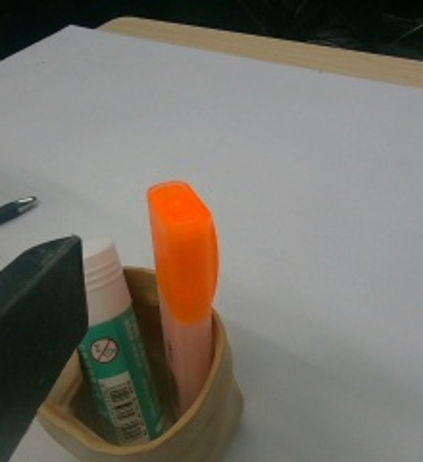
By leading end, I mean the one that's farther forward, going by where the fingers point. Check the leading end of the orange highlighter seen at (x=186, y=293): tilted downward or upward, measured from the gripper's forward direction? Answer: Downward.
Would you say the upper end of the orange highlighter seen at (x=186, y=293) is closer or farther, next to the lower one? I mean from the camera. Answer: Closer.
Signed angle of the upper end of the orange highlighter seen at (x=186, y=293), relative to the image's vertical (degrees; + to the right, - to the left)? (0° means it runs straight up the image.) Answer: -2
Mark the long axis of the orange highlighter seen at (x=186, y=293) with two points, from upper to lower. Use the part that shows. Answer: (x=181, y=181) and (x=191, y=413)
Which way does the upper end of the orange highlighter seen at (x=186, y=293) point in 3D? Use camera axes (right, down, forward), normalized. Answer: (0.01, -0.82, -0.57)
